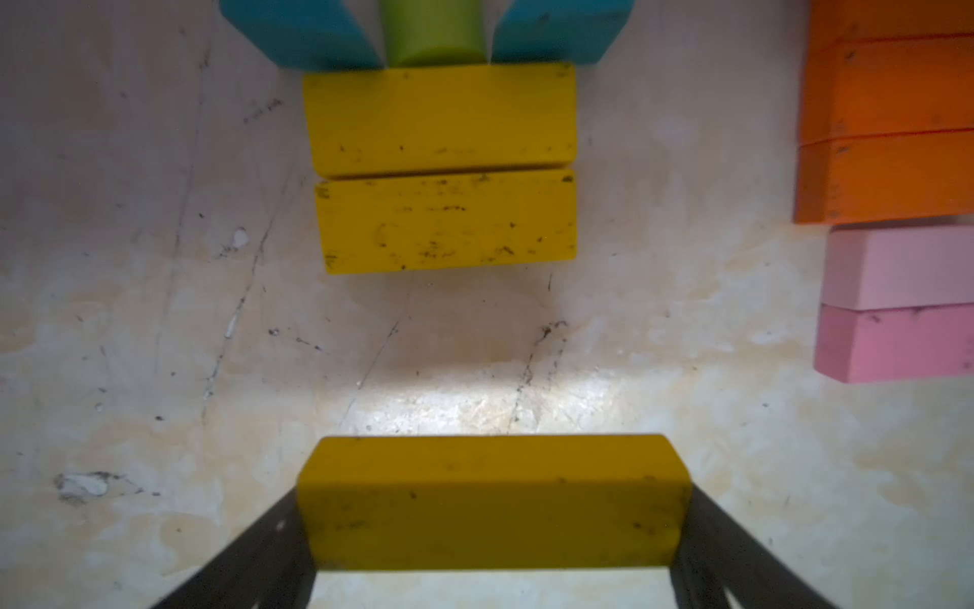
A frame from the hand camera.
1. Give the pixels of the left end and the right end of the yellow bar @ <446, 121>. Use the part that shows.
<305, 127> and <578, 115>
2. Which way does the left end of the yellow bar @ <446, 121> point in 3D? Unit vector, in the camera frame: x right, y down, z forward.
x=-1.00, y=0.06, z=-0.03
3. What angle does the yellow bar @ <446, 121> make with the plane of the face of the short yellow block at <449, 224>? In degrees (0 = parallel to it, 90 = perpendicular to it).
0°
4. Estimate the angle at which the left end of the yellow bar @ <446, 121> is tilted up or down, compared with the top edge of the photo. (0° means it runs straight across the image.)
2° down
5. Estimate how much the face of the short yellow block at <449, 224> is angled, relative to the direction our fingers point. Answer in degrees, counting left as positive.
-3
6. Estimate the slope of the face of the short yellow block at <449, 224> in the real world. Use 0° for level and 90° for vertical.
1°
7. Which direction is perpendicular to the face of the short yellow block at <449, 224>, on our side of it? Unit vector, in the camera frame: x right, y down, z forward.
x=0.04, y=0.16, z=-0.99
